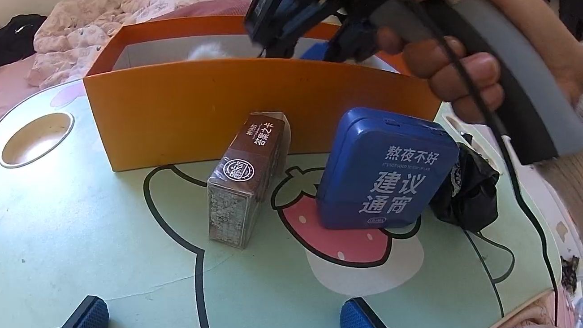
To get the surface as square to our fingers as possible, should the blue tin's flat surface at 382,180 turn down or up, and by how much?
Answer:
turn it 36 degrees up
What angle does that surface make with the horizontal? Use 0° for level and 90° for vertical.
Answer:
89 degrees
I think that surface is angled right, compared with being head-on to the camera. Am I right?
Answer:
yes
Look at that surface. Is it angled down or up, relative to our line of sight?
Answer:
down
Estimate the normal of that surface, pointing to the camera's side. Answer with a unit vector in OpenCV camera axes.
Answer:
[0.15, 0.64, -0.75]
